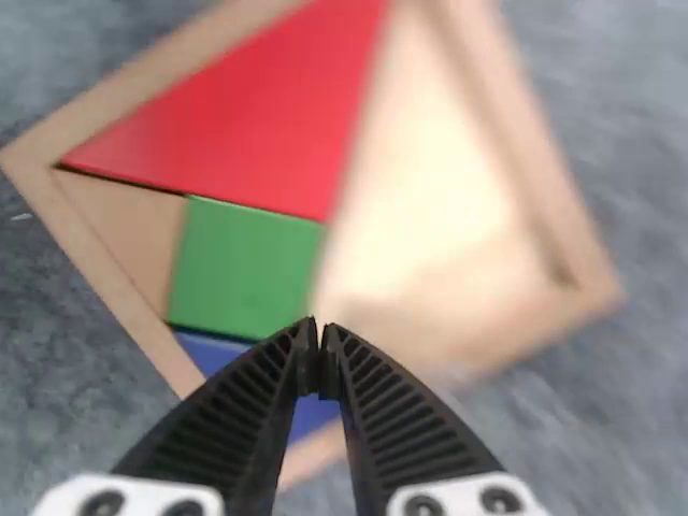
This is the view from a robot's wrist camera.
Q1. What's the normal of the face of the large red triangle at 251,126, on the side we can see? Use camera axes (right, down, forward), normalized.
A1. [0.06, 0.22, -0.97]

